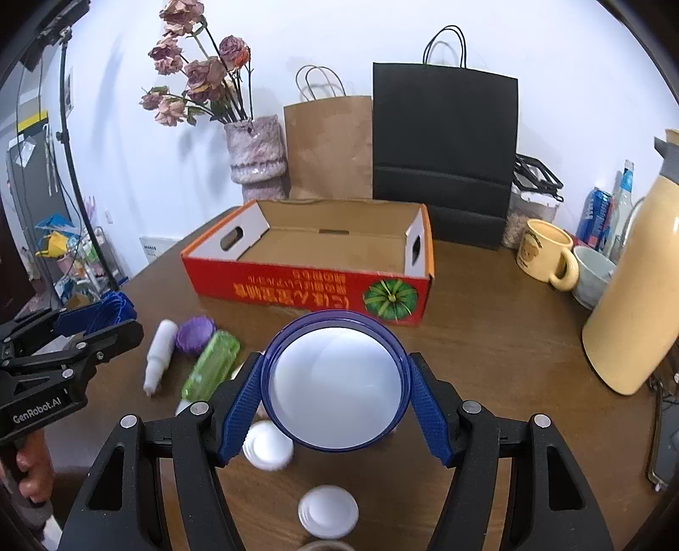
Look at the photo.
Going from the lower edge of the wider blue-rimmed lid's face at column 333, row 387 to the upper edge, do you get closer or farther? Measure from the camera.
Farther.
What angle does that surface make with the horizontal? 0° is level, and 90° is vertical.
22°.
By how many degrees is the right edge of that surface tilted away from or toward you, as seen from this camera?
1° away.
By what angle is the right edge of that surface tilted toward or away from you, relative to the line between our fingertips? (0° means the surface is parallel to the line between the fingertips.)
2° away.
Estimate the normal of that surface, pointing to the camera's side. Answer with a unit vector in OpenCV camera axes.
[0.05, -0.55, -0.83]
